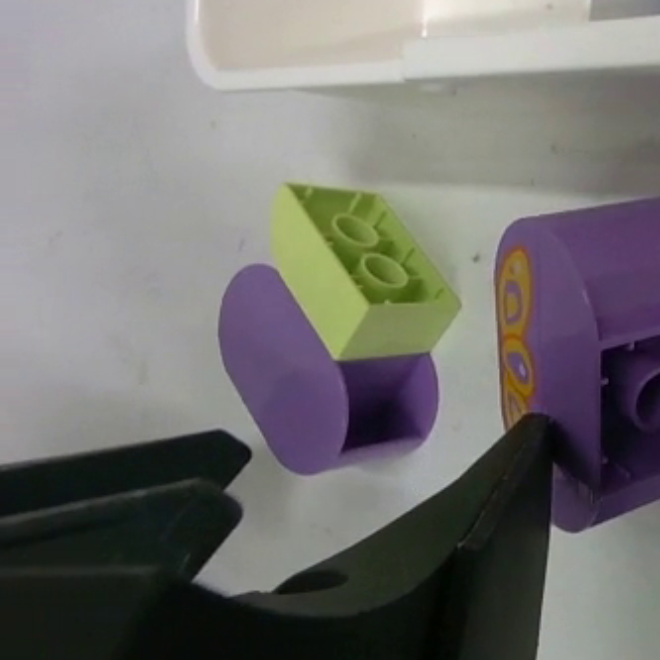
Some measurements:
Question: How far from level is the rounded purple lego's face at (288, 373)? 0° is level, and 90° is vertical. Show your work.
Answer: Normal (right, down, forward): x=-0.80, y=0.05, z=-0.59
Up: x=-0.81, y=0.05, z=-0.59
Result: 0 degrees

